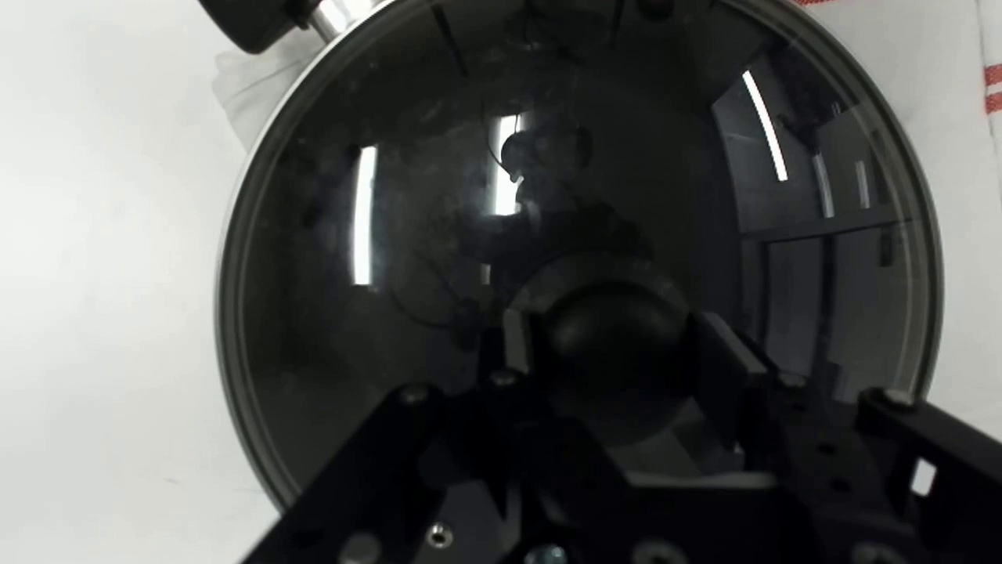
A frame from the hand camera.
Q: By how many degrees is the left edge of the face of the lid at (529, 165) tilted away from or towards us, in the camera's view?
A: 3° towards
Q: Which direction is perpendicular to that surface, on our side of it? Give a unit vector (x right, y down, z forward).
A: [0.00, 0.16, -0.99]
